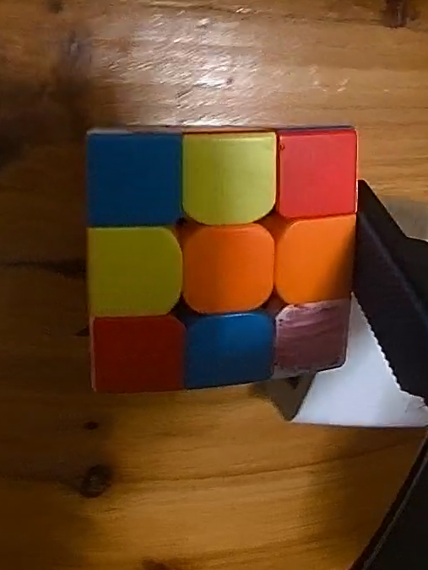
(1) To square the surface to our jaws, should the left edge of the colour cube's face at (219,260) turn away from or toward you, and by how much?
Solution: turn it away from me by 2°
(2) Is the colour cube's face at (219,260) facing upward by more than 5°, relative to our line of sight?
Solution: no
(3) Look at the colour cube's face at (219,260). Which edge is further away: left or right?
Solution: right
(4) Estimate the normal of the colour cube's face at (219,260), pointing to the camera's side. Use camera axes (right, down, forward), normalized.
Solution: (0.19, 0.32, -0.93)
